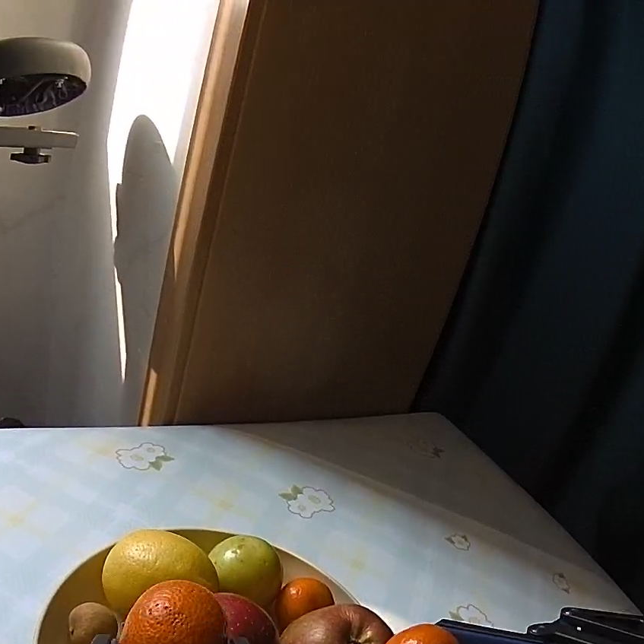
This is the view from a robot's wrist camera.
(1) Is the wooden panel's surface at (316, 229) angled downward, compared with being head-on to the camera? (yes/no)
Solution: yes
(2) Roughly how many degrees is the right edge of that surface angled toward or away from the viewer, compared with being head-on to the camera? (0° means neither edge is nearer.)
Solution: 33 deg away from the viewer
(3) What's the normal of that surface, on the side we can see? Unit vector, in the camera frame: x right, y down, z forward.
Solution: [0.52, 0.41, -0.75]
